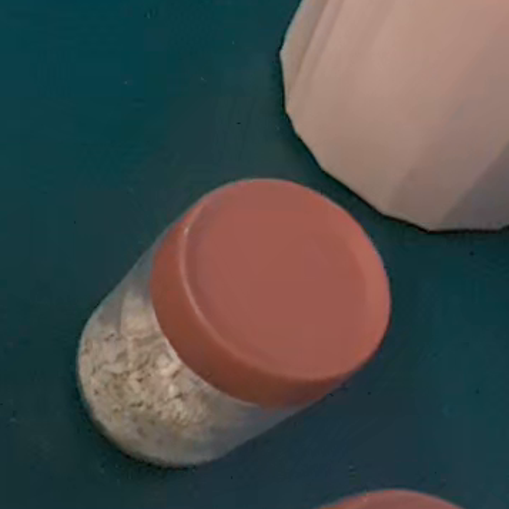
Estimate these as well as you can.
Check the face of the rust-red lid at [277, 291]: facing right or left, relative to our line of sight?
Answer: Right.
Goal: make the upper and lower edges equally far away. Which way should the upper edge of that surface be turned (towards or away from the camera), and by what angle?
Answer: Turn it towards the camera by 25°.
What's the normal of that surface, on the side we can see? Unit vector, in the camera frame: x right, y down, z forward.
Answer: x=0.48, y=-0.39, z=-0.79
